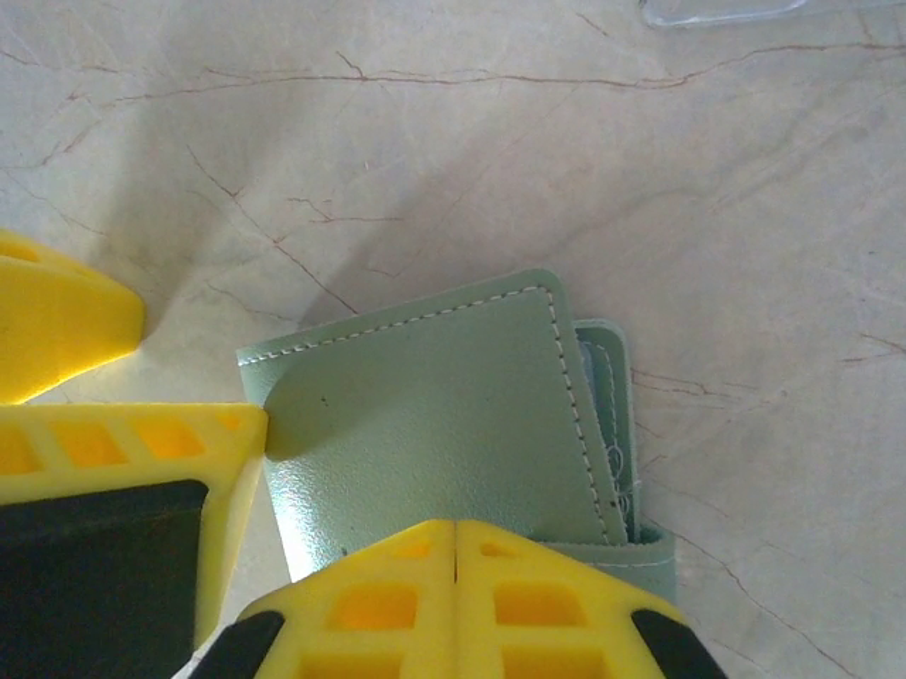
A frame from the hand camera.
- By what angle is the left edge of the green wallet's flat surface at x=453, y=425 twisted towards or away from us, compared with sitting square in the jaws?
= away by 14°
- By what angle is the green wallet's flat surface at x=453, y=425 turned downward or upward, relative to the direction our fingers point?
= up by 20°
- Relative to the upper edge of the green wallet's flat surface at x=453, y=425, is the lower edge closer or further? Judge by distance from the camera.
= further
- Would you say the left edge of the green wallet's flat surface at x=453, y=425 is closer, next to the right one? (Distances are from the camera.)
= no
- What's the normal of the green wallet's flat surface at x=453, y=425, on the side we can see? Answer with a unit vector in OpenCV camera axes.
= x=-0.24, y=0.11, z=-0.96
